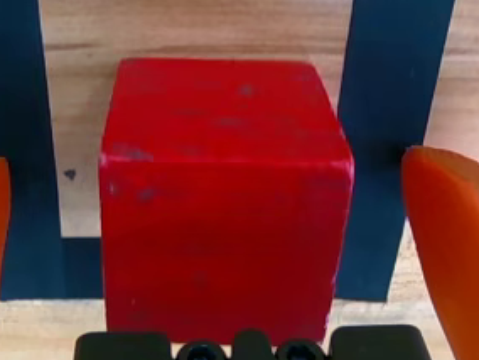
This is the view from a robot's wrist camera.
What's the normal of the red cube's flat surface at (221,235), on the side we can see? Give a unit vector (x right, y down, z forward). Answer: (0.07, 0.55, -0.83)
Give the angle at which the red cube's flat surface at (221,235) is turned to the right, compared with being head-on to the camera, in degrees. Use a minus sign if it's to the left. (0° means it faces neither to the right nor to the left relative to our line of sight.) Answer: 3
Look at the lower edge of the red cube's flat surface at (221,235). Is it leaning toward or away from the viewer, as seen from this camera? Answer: away from the viewer
